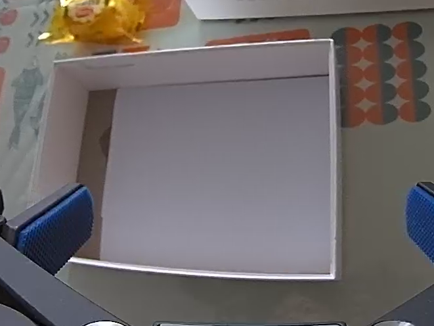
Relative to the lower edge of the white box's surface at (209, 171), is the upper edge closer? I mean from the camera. No.
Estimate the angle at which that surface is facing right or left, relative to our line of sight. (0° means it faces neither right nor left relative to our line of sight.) 18 degrees left.
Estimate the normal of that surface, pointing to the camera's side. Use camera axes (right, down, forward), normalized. x=-0.29, y=-0.22, z=-0.93
